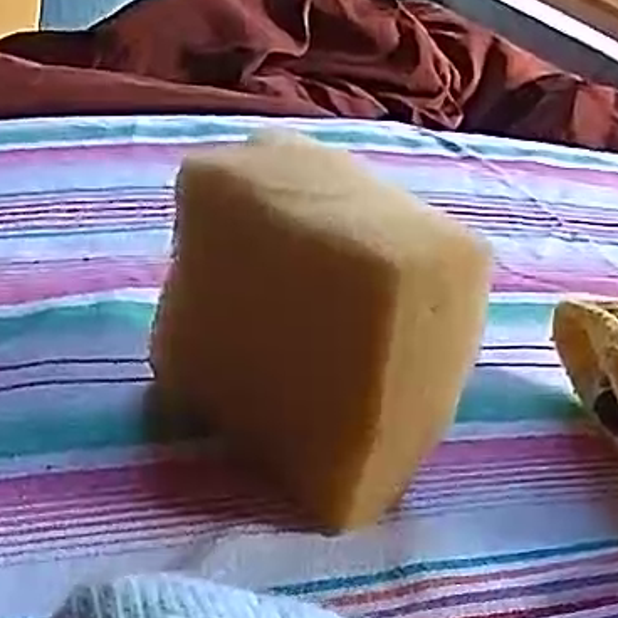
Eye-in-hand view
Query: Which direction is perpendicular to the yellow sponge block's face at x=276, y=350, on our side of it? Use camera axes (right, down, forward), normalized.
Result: [-0.64, 0.15, -0.75]
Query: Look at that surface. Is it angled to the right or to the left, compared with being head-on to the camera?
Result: left
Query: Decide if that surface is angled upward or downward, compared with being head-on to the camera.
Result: down
